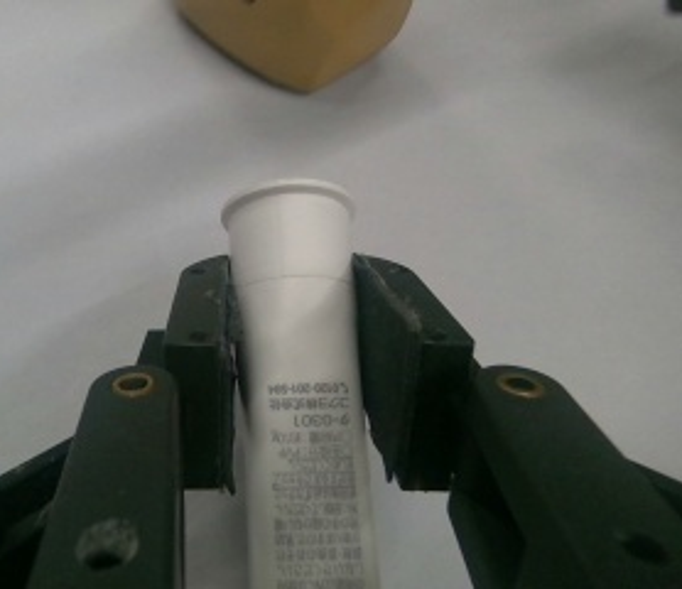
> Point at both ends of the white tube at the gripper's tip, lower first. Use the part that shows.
column 312, row 588 and column 293, row 188
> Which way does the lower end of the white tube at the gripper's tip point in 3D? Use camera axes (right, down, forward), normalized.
(0.07, 0.96, -0.27)
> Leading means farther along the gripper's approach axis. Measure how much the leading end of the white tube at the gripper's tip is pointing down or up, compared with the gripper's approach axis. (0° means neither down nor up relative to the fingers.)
57 degrees up.
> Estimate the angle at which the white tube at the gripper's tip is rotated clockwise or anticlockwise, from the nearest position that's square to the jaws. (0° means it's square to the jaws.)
1 degree anticlockwise.
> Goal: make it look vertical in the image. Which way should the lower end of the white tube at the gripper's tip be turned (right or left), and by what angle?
Turn it 3 degrees left.
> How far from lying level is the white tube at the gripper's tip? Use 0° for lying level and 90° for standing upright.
16 degrees.
